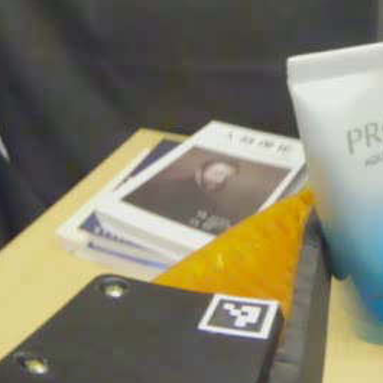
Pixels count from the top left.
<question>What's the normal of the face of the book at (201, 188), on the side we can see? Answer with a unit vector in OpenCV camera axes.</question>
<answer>(-0.10, -0.76, -0.64)</answer>
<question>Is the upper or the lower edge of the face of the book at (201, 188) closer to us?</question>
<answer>the lower edge</answer>
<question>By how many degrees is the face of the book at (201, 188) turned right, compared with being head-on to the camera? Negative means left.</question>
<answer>-8</answer>
